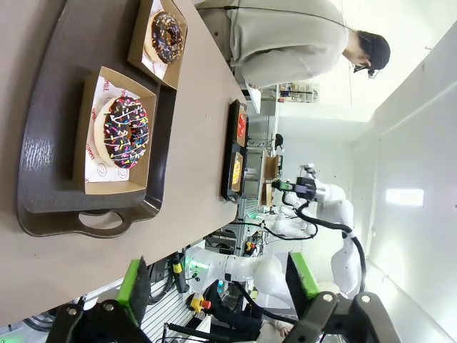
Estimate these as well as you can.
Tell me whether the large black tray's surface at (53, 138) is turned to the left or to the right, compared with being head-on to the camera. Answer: to the right
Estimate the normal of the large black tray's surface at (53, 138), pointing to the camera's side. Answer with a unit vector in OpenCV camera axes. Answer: (0.96, 0.09, -0.25)
